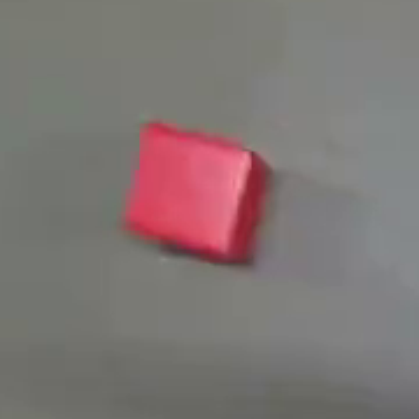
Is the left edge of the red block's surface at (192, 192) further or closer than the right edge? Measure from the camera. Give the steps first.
Normal (right, down, forward): [-0.25, -0.10, -0.96]
Result: further
